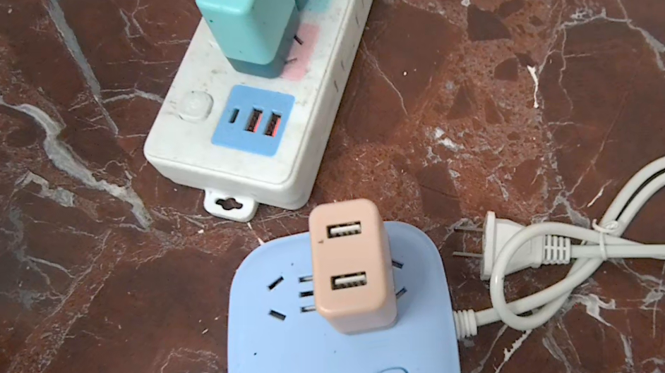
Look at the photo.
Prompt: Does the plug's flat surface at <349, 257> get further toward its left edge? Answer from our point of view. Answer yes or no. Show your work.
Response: Normal (right, down, forward): [-0.19, -0.39, -0.90]
Result: yes

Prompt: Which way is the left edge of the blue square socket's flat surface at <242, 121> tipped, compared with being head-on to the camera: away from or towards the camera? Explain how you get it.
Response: Normal (right, down, forward): [-0.20, -0.41, -0.89]
Result: away

